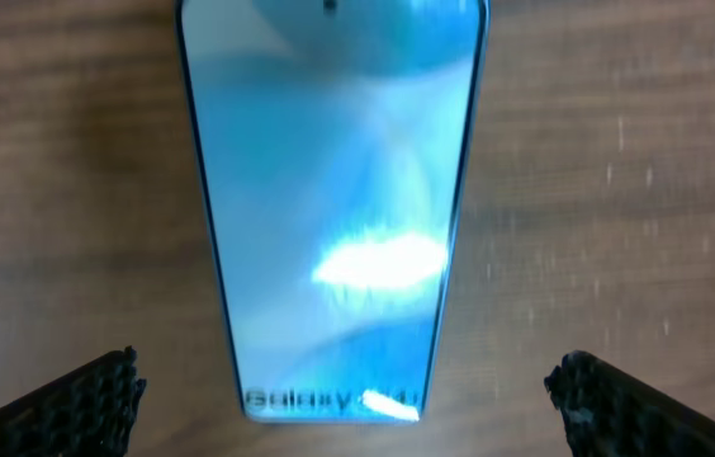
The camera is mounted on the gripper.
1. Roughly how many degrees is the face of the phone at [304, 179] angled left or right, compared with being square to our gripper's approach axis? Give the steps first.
Normal (right, down, forward): (0.02, 0.47, -0.88)
Fingers: (-0.05, -0.44, 0.90)
Result: 2 deg left
